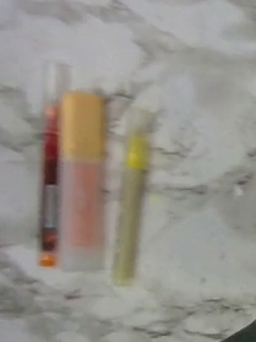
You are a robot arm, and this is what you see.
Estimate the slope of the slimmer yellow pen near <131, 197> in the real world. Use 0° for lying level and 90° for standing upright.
1°
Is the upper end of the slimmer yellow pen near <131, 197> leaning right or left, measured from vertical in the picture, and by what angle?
right by 6°
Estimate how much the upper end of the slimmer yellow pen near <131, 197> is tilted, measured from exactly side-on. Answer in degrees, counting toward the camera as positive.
8
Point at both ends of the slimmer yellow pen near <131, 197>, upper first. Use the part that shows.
<142, 109> and <122, 285>
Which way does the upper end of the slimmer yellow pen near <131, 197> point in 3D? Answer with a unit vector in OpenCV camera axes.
x=0.13, y=-0.99, z=-0.09
